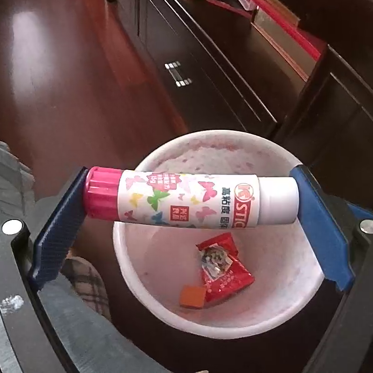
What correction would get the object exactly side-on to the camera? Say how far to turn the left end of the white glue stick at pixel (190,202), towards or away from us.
turn it 1° towards us

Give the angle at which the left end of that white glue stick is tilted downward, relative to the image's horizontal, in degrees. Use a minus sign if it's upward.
-3

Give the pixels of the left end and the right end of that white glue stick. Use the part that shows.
(83,191) and (298,202)

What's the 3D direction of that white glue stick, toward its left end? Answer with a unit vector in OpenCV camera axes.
[-1.00, -0.05, 0.03]

